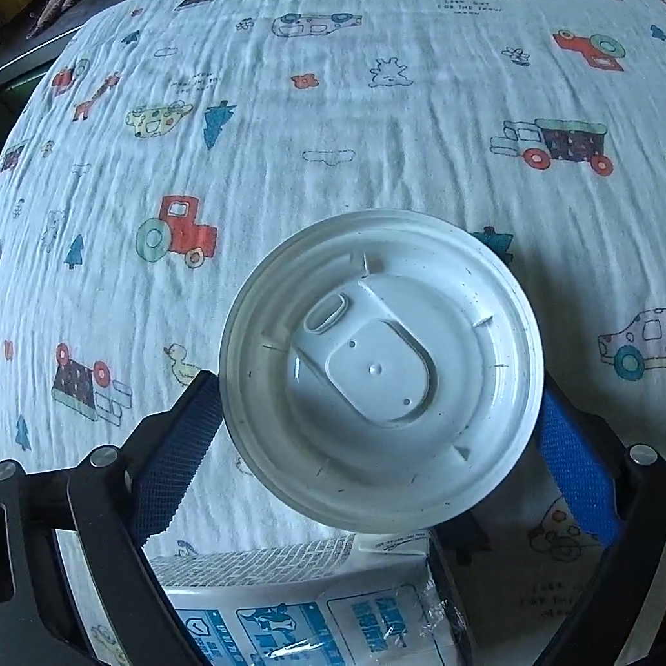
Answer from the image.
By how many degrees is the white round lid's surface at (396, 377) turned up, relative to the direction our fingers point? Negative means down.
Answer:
33
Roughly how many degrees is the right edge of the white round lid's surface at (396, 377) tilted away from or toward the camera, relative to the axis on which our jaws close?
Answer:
8 degrees toward.
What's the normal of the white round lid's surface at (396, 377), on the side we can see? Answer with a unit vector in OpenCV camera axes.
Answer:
x=-0.23, y=-0.15, z=-0.96
